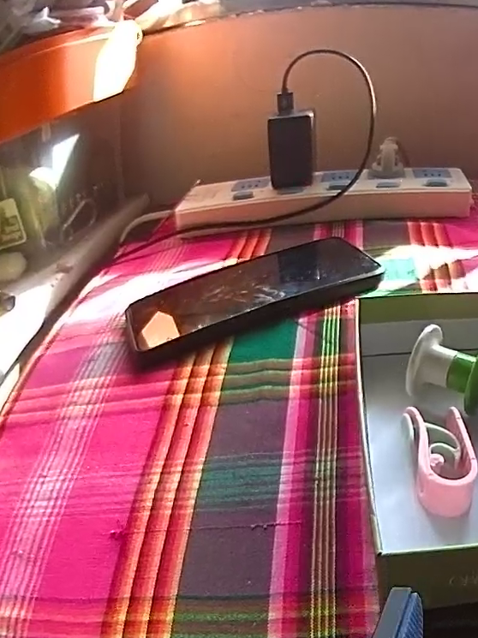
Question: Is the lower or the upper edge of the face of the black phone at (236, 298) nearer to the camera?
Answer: lower

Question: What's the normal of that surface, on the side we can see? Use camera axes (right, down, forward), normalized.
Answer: [-0.19, -0.85, -0.49]

